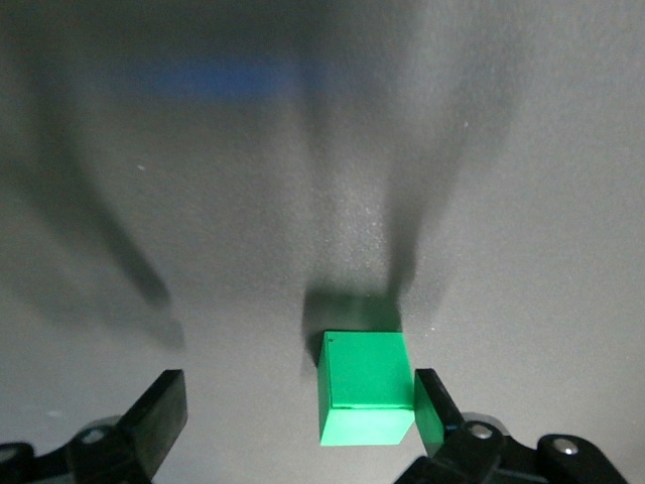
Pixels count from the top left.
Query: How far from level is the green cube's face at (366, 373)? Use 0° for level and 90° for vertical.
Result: 89°
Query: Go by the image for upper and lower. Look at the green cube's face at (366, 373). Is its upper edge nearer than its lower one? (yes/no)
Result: no
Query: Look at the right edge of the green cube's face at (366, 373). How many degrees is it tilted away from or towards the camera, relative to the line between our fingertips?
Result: away from the camera by 7°
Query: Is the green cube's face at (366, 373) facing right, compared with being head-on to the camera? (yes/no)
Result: yes
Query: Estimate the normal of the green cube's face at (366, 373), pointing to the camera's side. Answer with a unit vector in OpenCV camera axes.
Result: (0.10, -0.73, -0.68)
